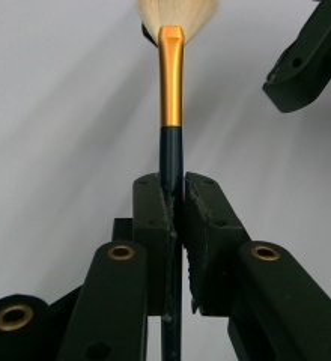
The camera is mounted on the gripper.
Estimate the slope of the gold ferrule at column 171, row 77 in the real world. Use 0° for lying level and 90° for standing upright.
29 degrees

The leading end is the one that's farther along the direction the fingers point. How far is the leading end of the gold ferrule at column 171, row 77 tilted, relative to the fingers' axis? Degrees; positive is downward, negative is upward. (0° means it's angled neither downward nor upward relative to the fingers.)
-71

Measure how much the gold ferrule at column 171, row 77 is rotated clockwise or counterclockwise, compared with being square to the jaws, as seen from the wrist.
0 degrees

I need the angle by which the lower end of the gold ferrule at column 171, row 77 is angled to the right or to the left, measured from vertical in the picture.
0 degrees

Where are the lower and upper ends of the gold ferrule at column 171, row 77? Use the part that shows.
column 171, row 125 and column 170, row 26

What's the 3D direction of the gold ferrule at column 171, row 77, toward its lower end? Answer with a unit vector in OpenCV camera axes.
x=0.01, y=1.00, z=-0.03

